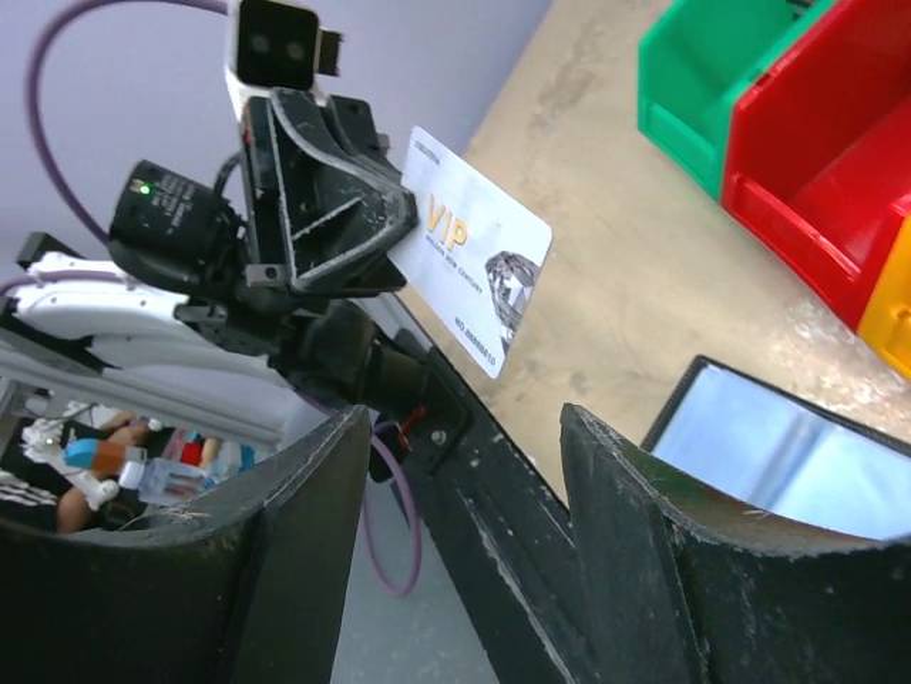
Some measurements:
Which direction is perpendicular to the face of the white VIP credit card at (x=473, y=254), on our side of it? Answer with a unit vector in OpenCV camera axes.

x=-0.84, y=0.08, z=-0.54

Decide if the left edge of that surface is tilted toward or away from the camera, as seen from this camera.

Away

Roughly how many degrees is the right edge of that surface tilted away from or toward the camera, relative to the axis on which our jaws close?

Toward by 56 deg

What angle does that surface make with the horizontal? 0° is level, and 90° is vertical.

27 deg

